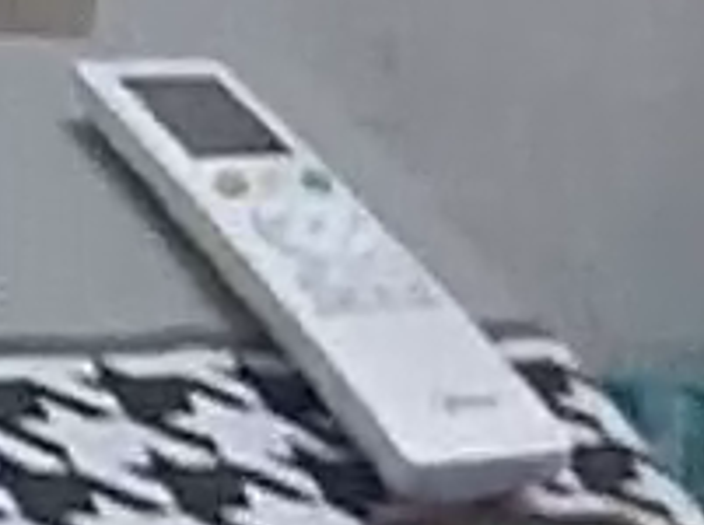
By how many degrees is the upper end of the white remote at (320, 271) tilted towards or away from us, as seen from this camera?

47 degrees away from us.

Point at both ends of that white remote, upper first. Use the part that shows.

(101, 44) and (524, 508)

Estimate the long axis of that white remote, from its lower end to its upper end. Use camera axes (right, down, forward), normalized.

(-0.51, -0.48, 0.71)

